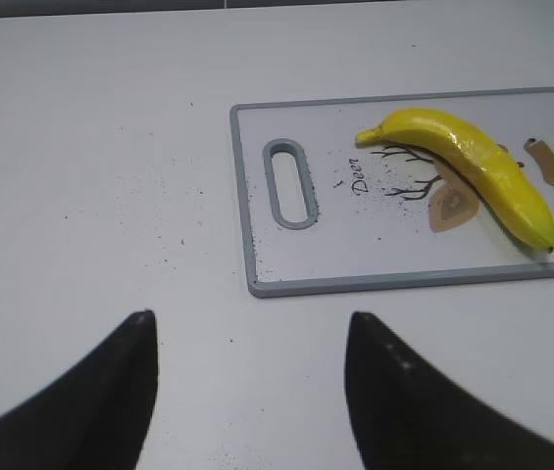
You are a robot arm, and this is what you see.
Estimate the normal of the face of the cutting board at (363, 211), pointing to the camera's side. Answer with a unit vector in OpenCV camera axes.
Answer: (0.05, -0.59, -0.80)
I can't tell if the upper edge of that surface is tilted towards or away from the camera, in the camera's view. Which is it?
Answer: away from the camera
